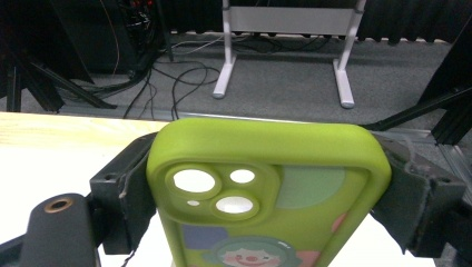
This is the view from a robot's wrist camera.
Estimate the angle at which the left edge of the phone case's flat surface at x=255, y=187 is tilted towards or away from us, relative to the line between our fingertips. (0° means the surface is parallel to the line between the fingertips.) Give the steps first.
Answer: Normal (right, down, forward): x=0.01, y=0.61, z=-0.79
Line between the fingertips: x=1.00, y=0.01, z=0.01
Result: 0 degrees
